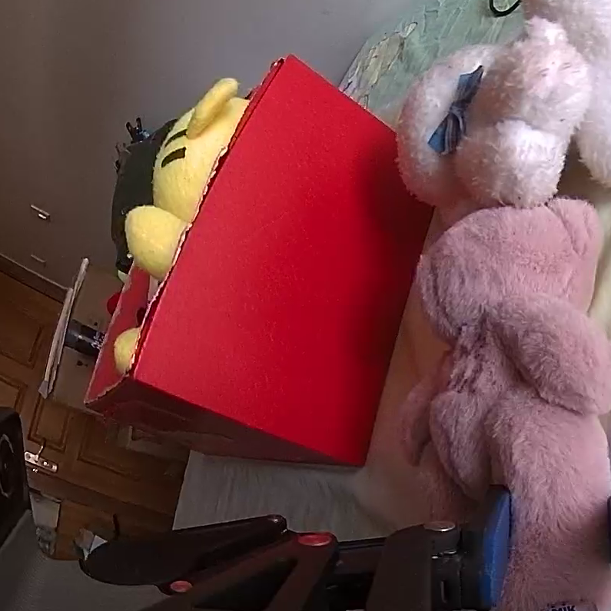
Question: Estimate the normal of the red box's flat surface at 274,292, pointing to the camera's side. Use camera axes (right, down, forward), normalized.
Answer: [0.46, -0.16, -0.87]

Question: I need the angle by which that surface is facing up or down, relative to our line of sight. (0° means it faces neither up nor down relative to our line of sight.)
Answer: 12 degrees up

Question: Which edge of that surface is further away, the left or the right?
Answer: Right

